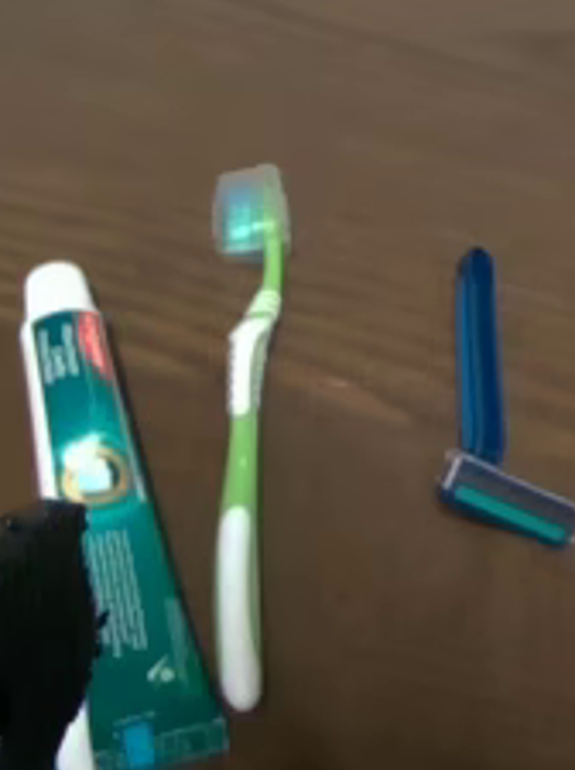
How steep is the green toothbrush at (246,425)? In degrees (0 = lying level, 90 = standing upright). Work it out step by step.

Ends: lower (230,711); upper (262,165)
Axis, upper to lower (right, down, forward): x=0.00, y=0.72, z=-0.70
Up: x=0.04, y=-0.70, z=-0.72
Result: 0°

